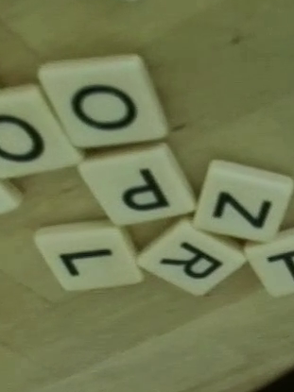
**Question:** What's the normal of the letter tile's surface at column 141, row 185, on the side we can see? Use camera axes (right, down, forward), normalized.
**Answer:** (-0.21, 0.66, -0.72)

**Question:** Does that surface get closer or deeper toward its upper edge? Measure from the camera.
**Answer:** closer

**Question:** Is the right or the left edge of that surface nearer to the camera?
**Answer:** right

